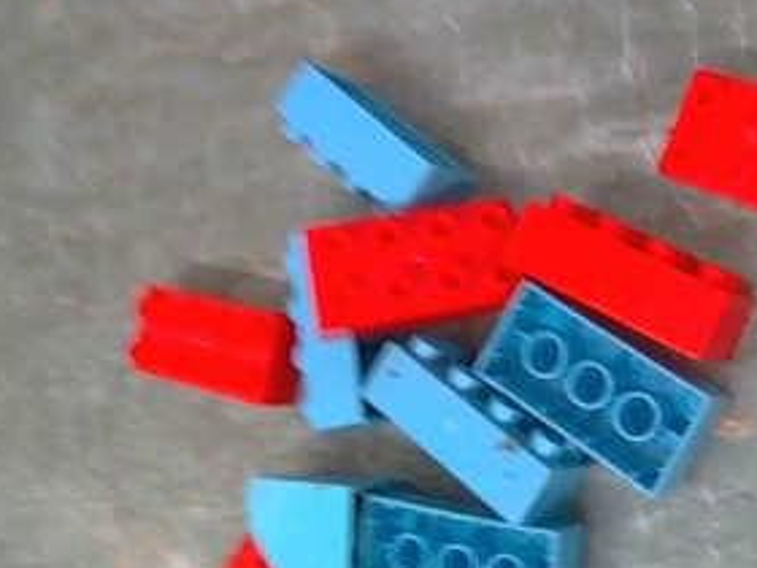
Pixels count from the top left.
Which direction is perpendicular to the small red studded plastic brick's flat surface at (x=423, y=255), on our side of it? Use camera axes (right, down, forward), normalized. (-0.07, -0.11, -0.99)
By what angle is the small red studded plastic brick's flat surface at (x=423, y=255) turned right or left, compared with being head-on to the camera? 2° left.
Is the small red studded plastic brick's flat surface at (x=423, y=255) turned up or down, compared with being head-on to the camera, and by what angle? 8° up.
